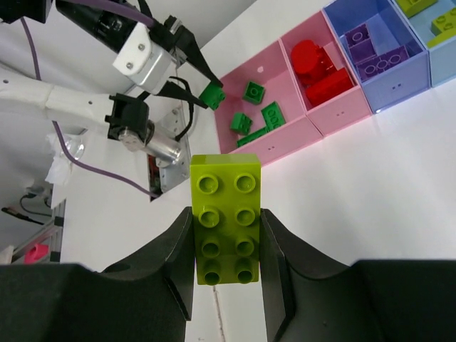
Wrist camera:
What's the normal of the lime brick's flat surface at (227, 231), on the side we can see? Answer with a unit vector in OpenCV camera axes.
x=0.04, y=0.25, z=-0.97
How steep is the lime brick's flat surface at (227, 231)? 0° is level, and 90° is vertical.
52 deg
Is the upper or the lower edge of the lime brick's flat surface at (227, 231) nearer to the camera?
upper
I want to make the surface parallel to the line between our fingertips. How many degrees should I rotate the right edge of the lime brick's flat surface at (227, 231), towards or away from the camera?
turn it 3 deg towards the camera
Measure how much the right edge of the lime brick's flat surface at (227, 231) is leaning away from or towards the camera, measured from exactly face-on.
3 deg away
